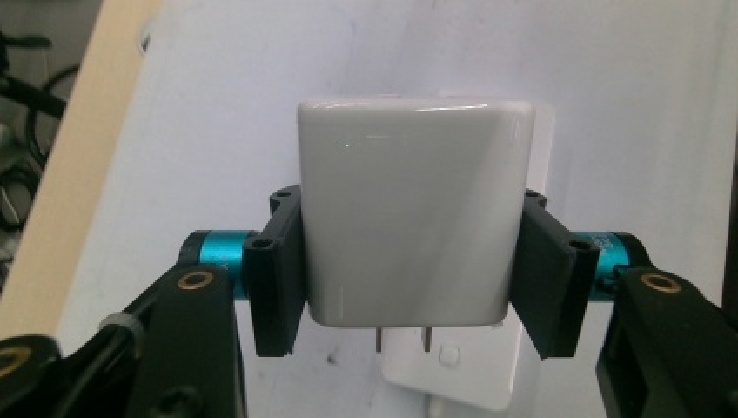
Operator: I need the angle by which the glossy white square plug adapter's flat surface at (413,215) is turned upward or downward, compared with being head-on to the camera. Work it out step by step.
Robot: Normal (right, down, forward): x=0.01, y=0.27, z=-0.96
Result: 17° down
